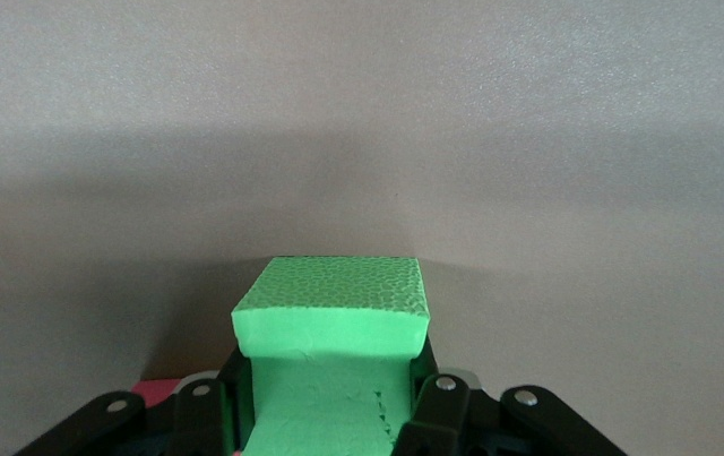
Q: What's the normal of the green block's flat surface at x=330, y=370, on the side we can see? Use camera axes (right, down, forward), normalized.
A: (-0.02, 0.21, -0.98)
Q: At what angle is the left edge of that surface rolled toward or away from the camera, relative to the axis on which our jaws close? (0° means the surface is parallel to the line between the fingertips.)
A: 1° away from the camera
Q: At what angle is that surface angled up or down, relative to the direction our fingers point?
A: 0°
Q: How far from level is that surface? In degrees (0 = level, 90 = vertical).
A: 3°
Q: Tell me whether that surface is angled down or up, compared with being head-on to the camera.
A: Down
